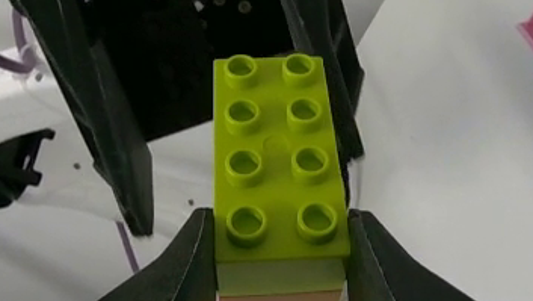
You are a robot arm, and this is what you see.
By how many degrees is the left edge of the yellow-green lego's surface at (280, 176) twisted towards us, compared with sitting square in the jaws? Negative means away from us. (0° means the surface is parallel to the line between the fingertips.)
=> 0
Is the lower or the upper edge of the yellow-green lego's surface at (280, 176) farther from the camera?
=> The upper edge.
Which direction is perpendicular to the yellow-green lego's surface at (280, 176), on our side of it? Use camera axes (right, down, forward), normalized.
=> (-0.03, -0.58, -0.81)
